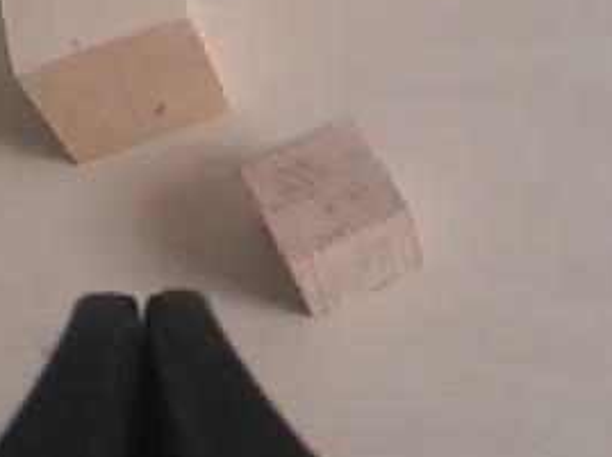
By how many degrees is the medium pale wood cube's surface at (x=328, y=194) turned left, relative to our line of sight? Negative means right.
17
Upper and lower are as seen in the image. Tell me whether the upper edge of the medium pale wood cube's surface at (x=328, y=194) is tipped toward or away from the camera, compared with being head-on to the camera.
Away from the camera
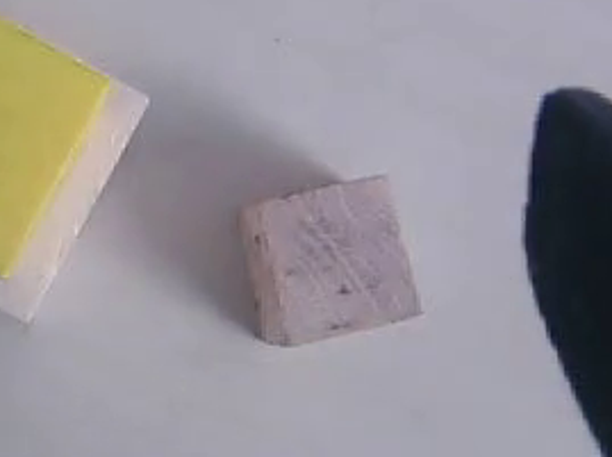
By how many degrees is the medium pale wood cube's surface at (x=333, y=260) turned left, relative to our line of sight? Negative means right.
-11
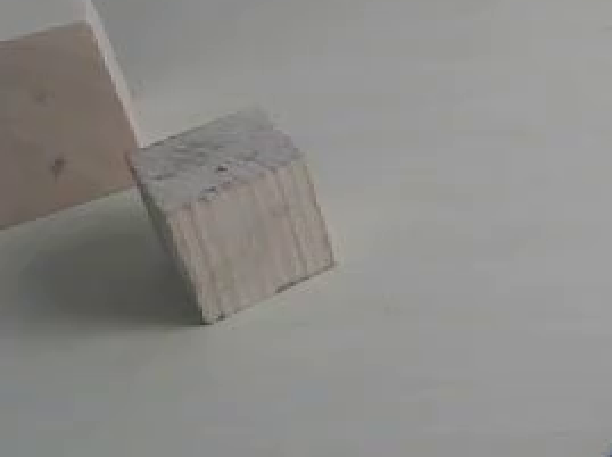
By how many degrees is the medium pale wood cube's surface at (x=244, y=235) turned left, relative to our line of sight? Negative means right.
-23
